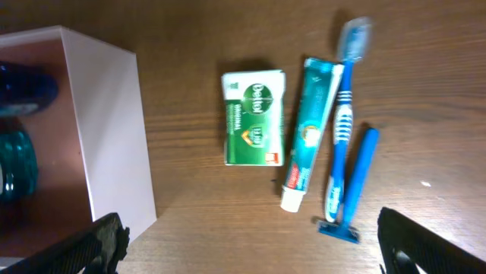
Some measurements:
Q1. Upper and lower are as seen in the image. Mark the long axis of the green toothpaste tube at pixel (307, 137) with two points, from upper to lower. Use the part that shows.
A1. (327, 60) and (289, 211)

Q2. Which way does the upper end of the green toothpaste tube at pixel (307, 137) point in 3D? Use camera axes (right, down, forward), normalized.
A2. (0.23, -0.97, -0.05)

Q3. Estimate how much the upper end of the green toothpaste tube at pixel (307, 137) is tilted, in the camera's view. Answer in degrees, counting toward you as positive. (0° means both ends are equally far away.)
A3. 0

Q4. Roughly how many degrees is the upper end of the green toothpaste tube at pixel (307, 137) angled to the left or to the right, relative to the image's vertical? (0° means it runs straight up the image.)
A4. 14° right.

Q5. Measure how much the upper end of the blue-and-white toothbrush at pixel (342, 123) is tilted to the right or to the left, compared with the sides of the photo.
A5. 6° right.

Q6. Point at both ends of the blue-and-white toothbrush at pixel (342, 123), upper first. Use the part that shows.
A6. (353, 18) and (331, 222)

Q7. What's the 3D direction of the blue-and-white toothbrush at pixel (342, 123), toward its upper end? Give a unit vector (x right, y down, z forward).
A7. (0.06, -0.99, -0.13)

